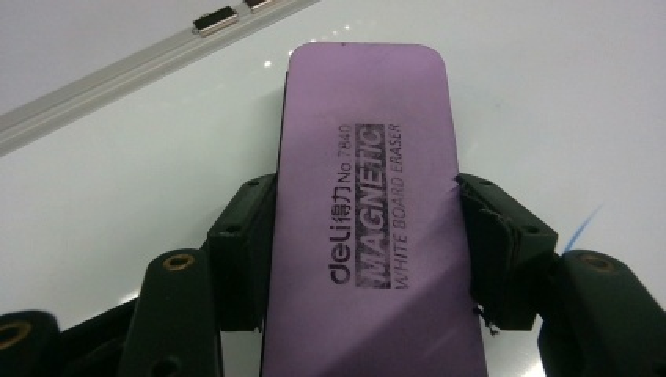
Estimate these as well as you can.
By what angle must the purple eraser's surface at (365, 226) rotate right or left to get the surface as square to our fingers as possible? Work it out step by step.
Normal (right, down, forward): [0.03, -0.37, -0.93]
Fingers: [0.00, -0.30, 0.95]
Result: Turn it left by 2 deg
